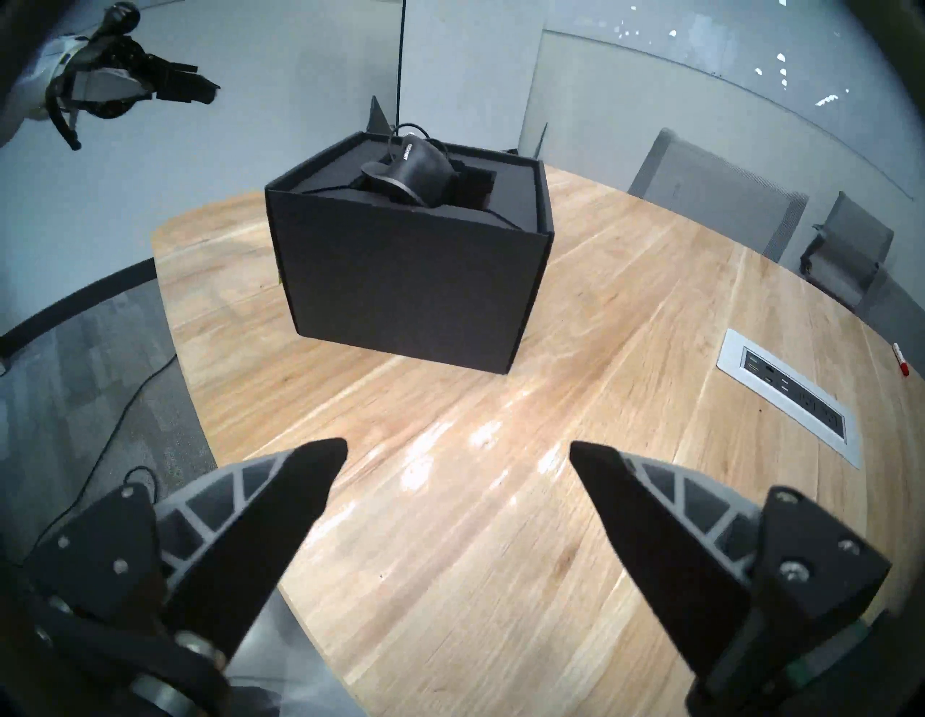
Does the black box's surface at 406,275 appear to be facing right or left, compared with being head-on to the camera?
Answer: left
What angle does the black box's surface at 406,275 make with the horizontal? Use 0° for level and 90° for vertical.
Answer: 89 degrees
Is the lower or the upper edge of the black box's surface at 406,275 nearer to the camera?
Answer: upper
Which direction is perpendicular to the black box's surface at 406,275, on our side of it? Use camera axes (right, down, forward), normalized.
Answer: [-0.12, 0.70, -0.70]
